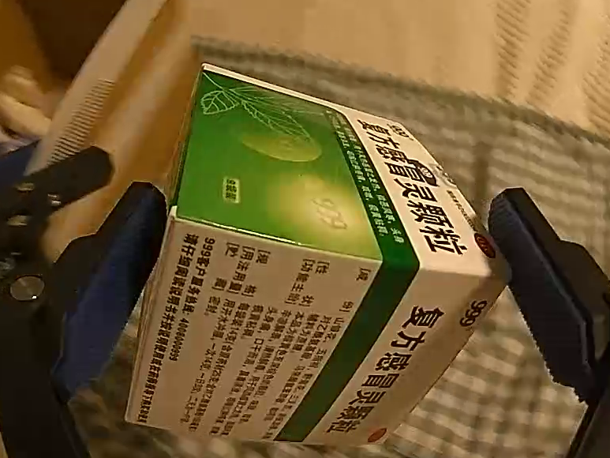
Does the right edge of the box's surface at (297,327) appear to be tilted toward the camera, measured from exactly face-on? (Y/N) N
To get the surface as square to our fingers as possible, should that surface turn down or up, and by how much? Turn it up by 2 degrees.
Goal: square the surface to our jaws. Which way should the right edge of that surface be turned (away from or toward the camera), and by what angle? Turn it toward the camera by 9 degrees.
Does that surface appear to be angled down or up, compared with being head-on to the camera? Down.
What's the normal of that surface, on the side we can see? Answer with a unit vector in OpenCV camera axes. [0.11, 0.60, -0.79]
